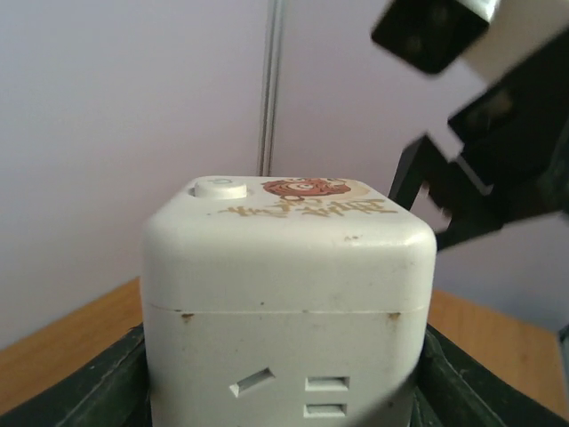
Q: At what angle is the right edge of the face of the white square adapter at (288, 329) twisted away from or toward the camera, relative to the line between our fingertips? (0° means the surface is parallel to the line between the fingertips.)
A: away by 4°
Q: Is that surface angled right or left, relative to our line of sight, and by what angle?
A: right by 5°
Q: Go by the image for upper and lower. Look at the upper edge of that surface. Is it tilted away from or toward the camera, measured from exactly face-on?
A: toward
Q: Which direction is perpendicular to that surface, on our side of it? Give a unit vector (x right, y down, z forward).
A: (0.06, 0.26, -0.96)
